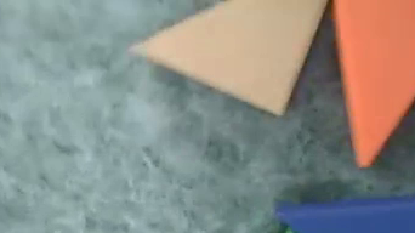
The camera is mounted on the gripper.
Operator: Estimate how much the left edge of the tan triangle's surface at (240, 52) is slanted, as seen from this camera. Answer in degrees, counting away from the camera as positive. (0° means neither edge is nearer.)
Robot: 5
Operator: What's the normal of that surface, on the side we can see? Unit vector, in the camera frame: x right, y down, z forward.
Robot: [-0.15, 0.02, -0.99]
